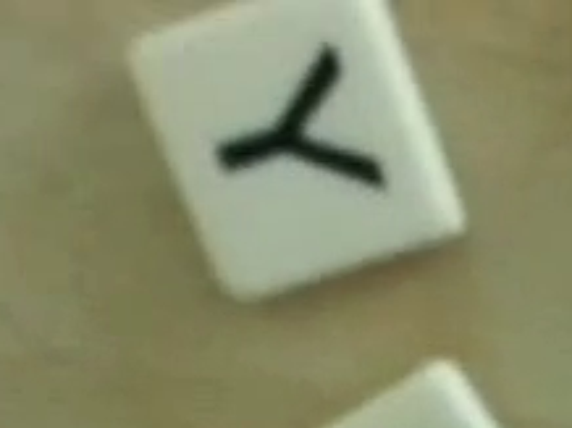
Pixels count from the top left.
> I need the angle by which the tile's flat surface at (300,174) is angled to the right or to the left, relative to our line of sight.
18° left.
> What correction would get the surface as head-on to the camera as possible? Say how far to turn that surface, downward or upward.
Turn it 2° up.
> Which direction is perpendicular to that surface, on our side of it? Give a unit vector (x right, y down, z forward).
x=-0.32, y=0.06, z=-0.94
